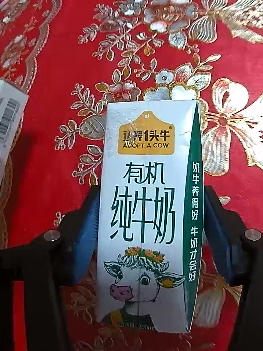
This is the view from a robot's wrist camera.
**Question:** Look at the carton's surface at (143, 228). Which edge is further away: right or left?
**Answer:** Left.

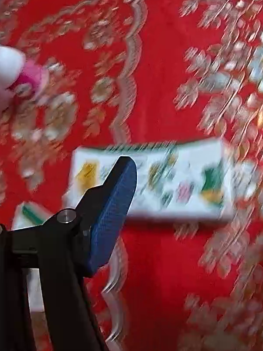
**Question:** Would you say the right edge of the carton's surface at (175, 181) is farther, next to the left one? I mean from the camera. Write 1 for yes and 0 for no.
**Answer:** 0

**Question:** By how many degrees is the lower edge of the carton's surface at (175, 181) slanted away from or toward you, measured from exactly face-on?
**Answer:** Toward by 7 deg.

